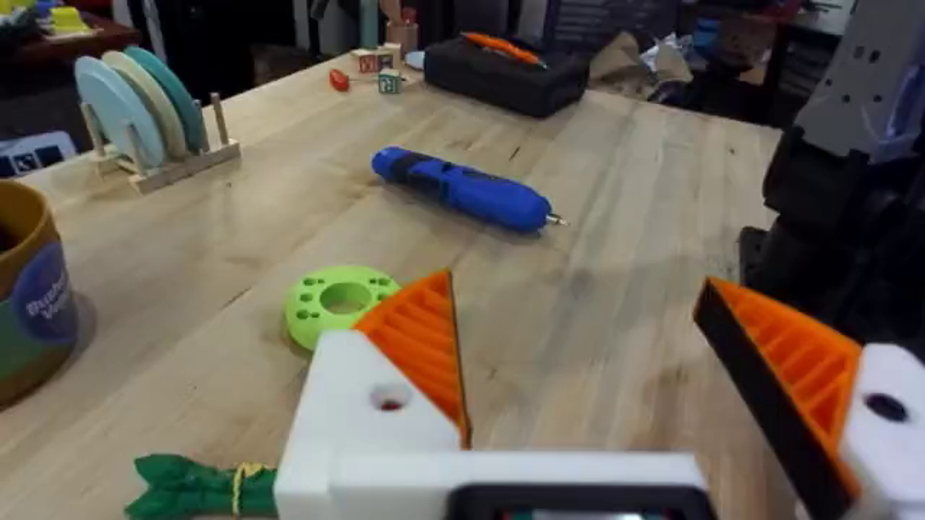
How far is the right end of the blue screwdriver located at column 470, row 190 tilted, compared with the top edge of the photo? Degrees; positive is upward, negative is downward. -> -19
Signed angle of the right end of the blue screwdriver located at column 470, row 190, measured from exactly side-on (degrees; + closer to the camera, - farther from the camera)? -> 27
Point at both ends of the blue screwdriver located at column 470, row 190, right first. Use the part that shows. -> column 565, row 224 and column 373, row 157
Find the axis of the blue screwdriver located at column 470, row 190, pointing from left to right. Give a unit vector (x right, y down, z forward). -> (0.84, 0.35, -0.41)
